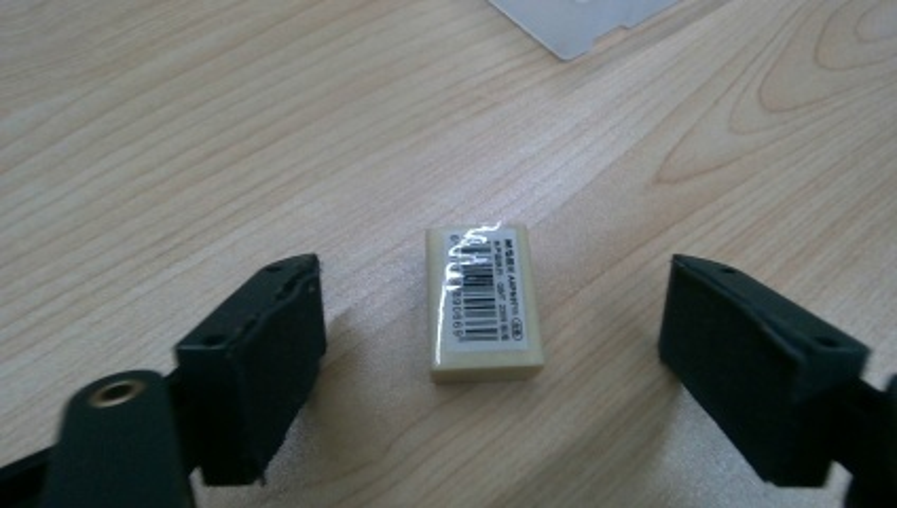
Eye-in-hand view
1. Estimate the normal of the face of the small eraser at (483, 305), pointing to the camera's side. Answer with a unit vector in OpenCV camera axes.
[-0.05, -0.41, -0.91]
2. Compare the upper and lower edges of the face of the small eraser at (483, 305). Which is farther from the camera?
upper
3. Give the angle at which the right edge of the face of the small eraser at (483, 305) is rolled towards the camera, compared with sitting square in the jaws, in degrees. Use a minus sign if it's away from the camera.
3
